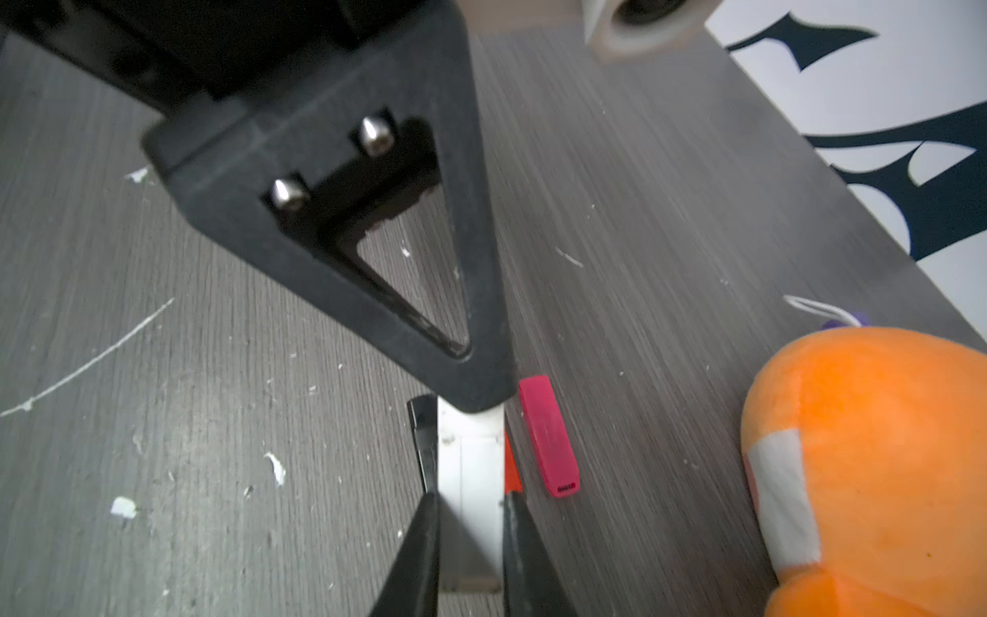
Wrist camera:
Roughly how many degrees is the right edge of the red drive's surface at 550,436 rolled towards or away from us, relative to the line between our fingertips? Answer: Away by 7°
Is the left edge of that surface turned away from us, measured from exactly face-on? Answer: No
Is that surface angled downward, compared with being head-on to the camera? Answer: No
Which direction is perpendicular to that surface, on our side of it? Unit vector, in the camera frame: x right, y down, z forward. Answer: (0.17, -0.49, -0.86)
